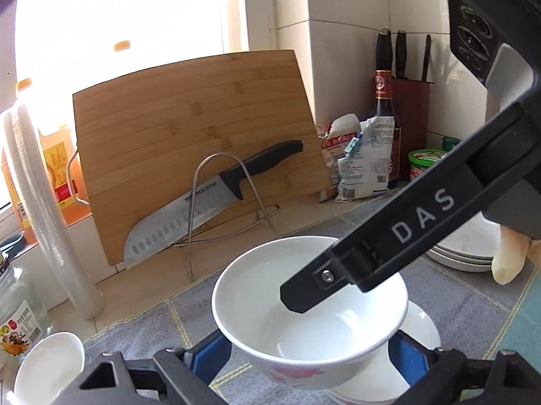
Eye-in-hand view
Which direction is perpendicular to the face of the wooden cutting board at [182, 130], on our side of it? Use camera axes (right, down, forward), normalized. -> x=0.38, y=-0.05, z=-0.93
